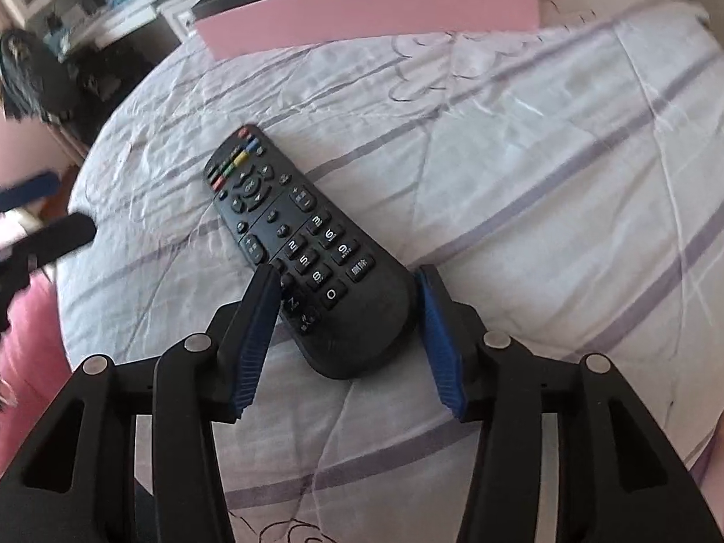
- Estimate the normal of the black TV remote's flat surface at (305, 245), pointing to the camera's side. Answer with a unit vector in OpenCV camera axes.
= (-0.39, -0.34, -0.85)
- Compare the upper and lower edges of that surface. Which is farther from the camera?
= Upper
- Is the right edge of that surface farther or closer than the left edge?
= Closer
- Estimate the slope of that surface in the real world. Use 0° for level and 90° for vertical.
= 7°
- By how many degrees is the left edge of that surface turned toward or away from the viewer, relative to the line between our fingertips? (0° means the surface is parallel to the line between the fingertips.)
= Away by 26°
